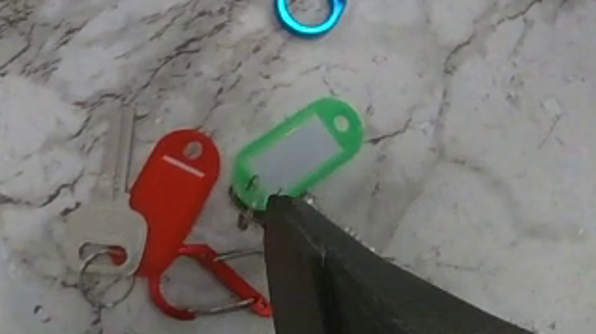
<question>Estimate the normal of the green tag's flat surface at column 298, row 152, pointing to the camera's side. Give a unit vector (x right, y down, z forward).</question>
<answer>(0.35, -0.14, -0.93)</answer>
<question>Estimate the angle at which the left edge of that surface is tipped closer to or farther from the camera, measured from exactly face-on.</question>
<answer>closer by 21°</answer>
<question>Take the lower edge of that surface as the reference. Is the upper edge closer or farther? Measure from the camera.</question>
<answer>farther</answer>
